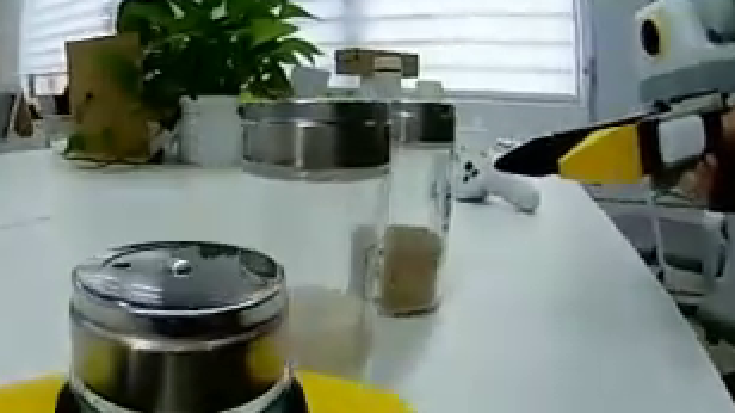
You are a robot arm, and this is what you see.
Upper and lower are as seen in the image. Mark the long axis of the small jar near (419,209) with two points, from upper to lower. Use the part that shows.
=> (427,100) and (404,316)
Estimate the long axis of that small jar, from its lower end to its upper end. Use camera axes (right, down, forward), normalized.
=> [0.08, -0.98, -0.21]
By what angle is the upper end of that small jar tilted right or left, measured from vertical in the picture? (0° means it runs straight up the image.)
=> 6° right
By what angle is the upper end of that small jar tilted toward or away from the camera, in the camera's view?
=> 12° toward
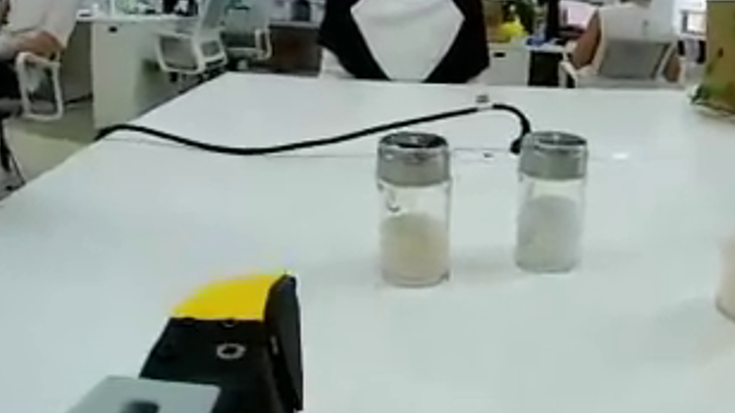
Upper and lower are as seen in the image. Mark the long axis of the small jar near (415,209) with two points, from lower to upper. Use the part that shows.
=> (414,285) and (419,132)
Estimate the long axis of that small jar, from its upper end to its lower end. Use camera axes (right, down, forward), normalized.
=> [-0.03, 0.93, 0.36]
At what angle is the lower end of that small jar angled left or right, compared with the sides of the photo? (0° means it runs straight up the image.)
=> 2° left
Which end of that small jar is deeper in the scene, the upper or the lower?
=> lower
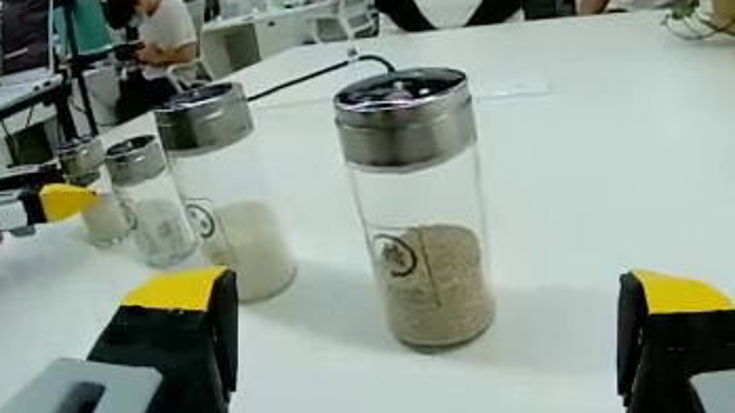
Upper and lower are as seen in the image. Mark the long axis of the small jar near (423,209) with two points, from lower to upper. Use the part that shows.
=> (442,346) and (406,70)
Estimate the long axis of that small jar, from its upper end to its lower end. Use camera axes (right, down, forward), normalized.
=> [0.15, 0.89, 0.44]
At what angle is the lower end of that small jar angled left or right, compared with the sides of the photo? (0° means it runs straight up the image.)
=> 7° right
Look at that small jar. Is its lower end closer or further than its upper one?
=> further
